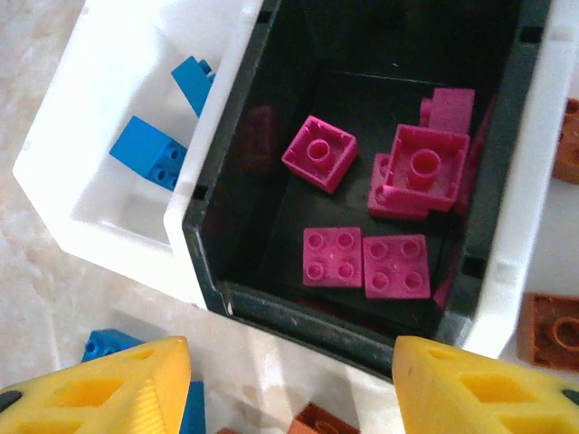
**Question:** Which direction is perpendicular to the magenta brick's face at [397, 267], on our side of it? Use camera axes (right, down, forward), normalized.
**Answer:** [-0.32, -0.22, -0.92]

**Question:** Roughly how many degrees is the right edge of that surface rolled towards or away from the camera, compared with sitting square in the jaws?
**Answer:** Towards by 19°

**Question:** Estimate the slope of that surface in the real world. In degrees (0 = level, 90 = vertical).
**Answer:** 1°

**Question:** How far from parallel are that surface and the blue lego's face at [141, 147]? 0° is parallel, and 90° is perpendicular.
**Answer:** 2°

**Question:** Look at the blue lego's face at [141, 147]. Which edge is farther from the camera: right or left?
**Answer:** Left

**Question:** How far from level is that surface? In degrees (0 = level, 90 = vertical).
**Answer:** 2°

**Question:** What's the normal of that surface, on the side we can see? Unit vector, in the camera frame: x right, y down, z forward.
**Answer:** [-0.29, -0.21, -0.94]

